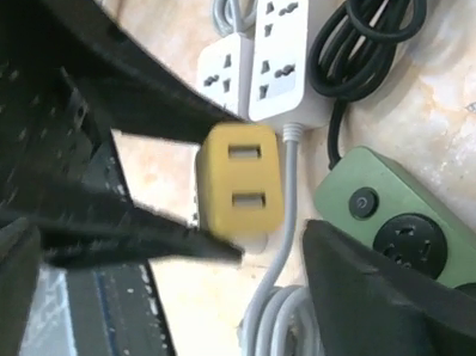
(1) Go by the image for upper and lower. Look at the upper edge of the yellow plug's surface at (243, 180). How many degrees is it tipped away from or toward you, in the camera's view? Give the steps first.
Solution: Normal (right, down, forward): [0.18, -0.20, -0.96]
Result: Away by 12°.
